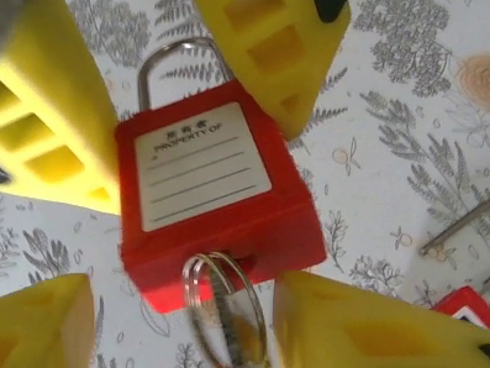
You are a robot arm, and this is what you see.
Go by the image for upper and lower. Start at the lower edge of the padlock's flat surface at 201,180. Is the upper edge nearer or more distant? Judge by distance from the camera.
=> more distant
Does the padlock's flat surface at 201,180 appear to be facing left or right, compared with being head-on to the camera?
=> left
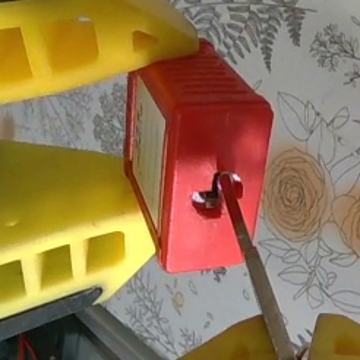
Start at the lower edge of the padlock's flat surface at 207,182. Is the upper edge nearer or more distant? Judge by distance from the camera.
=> nearer
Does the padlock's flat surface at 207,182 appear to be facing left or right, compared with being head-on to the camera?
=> right
